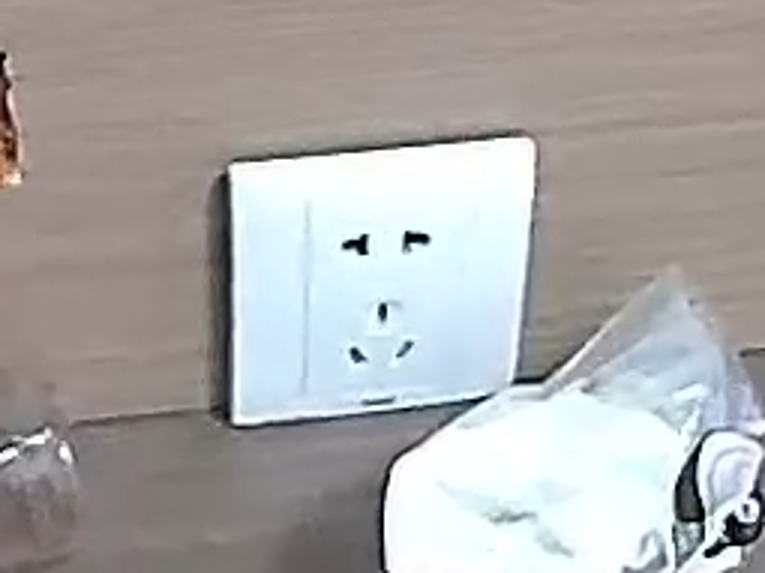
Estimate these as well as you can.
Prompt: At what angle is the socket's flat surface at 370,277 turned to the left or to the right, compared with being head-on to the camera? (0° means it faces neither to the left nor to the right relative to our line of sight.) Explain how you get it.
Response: Normal (right, down, forward): x=0.22, y=0.53, z=-0.82
Result: Right by 15 deg

